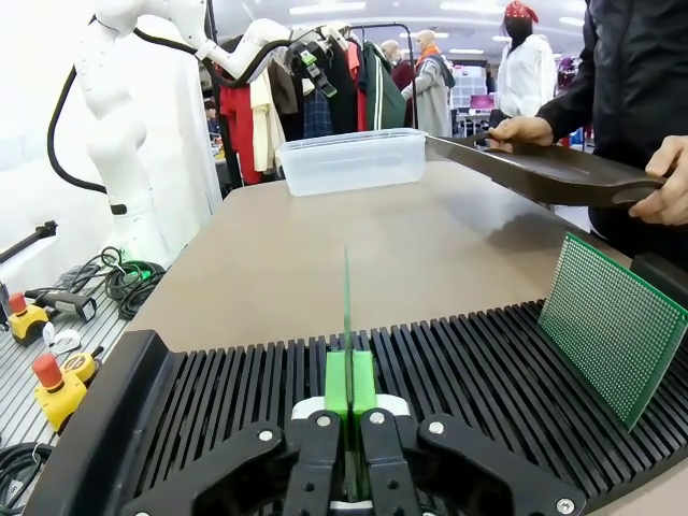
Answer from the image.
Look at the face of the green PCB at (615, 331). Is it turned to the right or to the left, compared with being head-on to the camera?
To the left

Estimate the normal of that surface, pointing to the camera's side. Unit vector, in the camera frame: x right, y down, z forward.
x=-0.99, y=-0.07, z=-0.14

